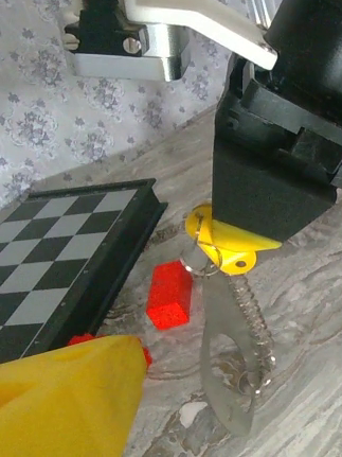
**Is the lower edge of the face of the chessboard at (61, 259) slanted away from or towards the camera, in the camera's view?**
Towards

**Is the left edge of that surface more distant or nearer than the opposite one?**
More distant

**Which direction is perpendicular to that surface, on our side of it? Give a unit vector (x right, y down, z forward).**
[-0.37, -0.75, -0.55]

